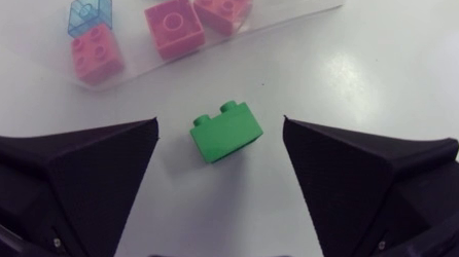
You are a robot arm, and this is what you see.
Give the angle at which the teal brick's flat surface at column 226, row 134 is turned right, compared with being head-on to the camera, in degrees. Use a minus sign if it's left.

1

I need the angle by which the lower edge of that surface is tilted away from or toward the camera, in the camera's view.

Toward by 8 degrees

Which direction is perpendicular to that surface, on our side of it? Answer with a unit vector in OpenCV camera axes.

[0.03, -0.16, -0.99]

